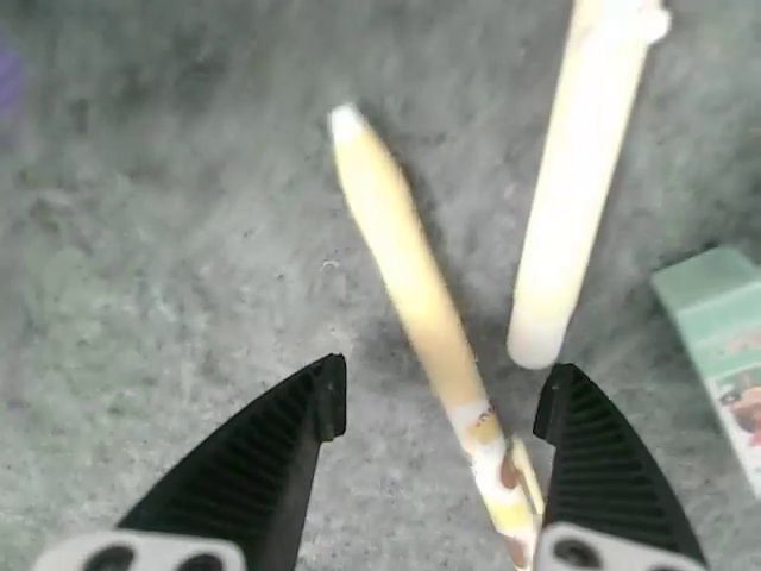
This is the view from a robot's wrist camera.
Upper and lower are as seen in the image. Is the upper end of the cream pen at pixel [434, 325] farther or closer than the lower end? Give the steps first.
Ends: upper [338, 105]; lower [540, 566]
Axis, lower to upper (right, down, forward): (-0.39, -0.84, -0.38)
Result: Closer

